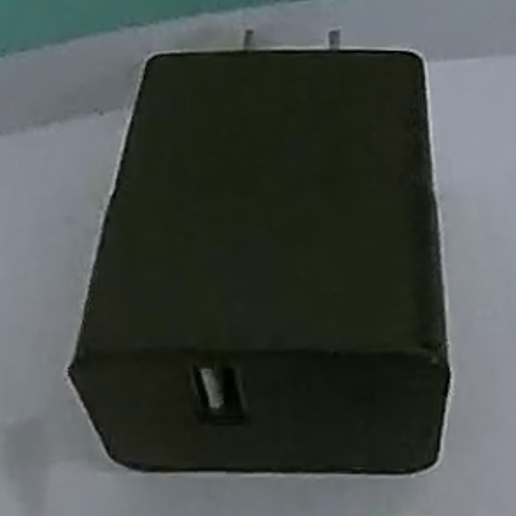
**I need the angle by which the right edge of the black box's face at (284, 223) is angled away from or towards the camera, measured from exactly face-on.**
Towards the camera by 4°.

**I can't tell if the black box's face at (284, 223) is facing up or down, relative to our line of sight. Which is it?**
Up.

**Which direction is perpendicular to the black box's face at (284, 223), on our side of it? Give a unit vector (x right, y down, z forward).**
[-0.08, -0.57, -0.82]

